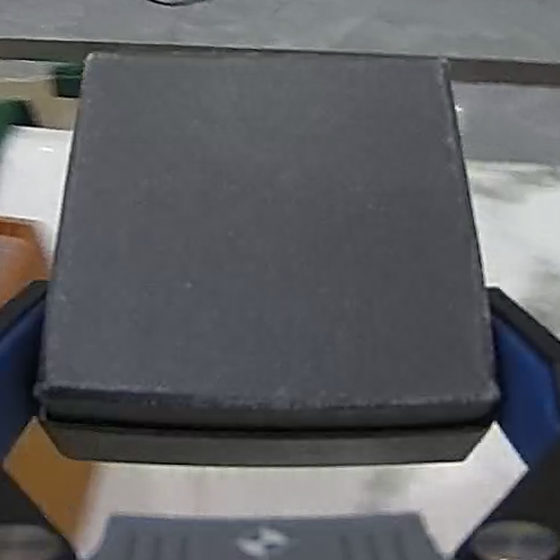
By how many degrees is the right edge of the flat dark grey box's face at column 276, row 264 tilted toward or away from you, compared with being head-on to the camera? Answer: 2° away from me
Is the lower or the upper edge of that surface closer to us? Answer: The lower edge
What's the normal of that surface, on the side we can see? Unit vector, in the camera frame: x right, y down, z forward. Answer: [0.03, -0.42, -0.91]
